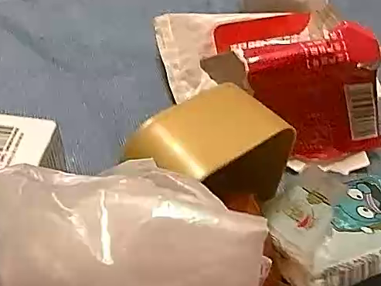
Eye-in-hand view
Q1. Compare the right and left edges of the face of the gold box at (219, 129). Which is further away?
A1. the right edge

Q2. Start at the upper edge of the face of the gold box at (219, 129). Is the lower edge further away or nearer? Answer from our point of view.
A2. nearer

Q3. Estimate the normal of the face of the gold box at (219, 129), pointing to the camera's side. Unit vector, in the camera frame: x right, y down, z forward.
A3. [0.16, -0.66, -0.73]

